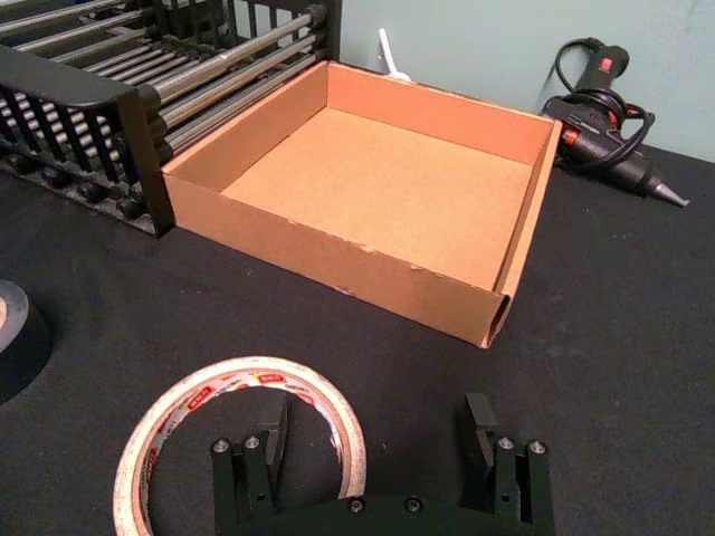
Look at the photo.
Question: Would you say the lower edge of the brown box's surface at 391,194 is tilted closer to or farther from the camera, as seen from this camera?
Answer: Closer.

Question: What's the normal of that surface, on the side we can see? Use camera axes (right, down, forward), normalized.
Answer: x=0.06, y=-0.71, z=-0.70

